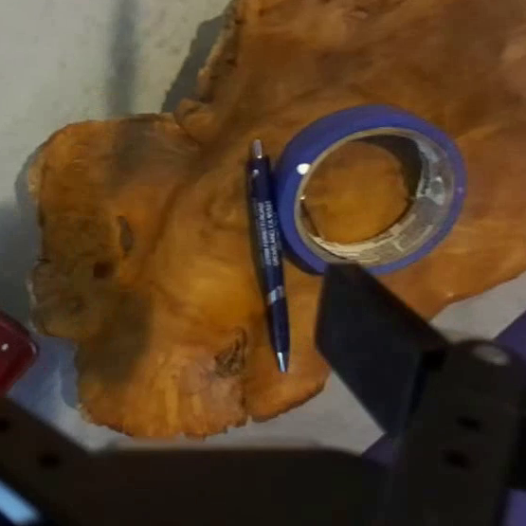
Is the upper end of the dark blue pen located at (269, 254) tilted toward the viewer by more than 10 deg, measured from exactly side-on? yep
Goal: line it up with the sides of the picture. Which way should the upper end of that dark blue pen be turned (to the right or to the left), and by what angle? turn it to the right by 8 deg
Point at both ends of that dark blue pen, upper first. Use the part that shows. (254, 140) and (284, 371)
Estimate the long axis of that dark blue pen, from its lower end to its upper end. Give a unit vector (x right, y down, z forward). [-0.10, -0.89, -0.45]
